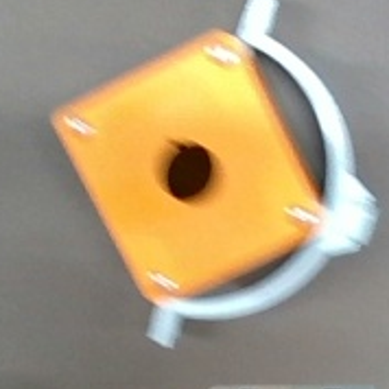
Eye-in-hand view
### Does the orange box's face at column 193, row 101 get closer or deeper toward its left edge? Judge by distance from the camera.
Deeper

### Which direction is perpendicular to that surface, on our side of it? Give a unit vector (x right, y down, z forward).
[-0.19, 0.11, -0.98]

